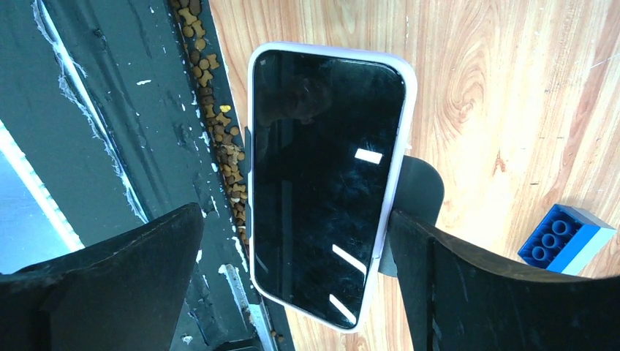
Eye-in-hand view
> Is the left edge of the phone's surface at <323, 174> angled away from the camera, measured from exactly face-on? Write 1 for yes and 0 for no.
1
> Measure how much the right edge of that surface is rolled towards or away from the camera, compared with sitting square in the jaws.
Towards by 25°
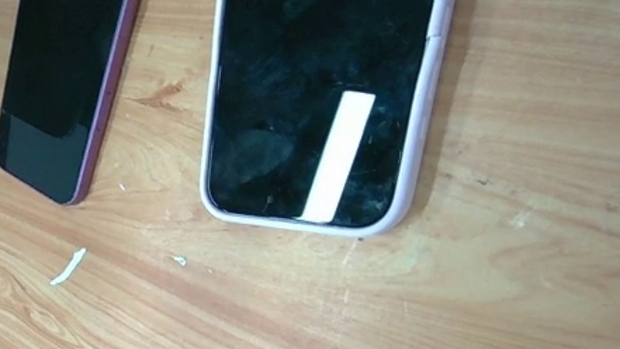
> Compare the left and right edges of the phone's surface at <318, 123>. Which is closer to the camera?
Right
